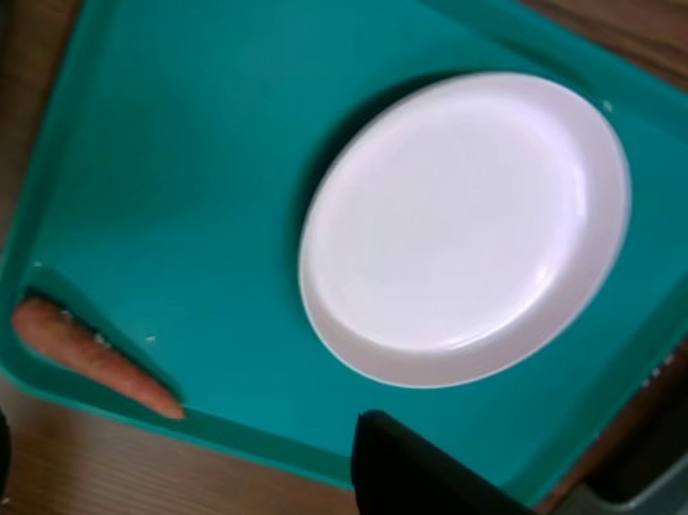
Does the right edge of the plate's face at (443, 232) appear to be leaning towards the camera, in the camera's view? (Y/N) N
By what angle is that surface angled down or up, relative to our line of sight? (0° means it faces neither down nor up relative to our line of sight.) down by 24 deg
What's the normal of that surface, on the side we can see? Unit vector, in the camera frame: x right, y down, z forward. (0.33, 0.39, -0.86)
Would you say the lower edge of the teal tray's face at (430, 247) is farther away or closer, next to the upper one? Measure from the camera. farther away
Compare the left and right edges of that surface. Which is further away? right
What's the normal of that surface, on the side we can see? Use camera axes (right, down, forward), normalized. (0.32, 0.38, -0.87)
